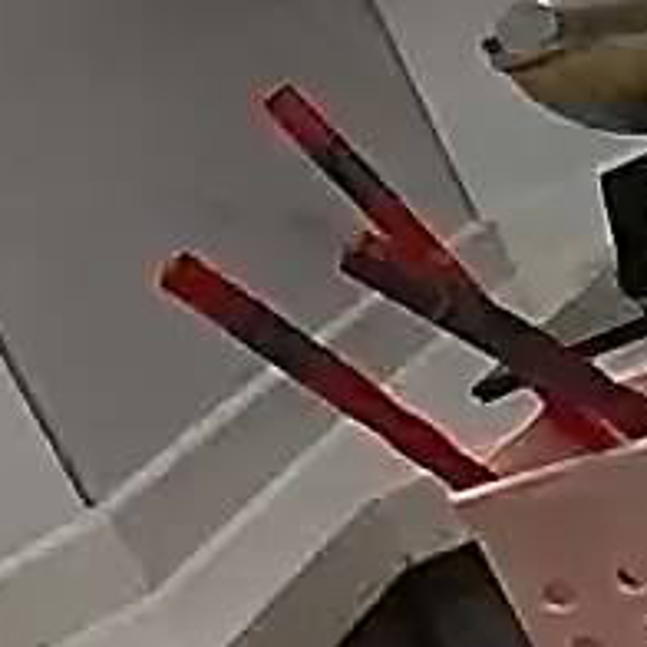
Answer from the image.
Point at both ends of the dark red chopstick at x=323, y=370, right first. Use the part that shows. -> x=481, y=483 and x=164, y=261
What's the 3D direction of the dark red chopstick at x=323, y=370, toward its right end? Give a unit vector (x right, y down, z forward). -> x=0.79, y=0.60, z=0.11
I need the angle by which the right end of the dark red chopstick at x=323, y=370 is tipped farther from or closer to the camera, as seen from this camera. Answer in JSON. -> {"direction": "farther", "degrees": 7}
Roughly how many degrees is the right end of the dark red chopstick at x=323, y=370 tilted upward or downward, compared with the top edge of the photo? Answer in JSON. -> {"direction": "down", "degrees": 35}
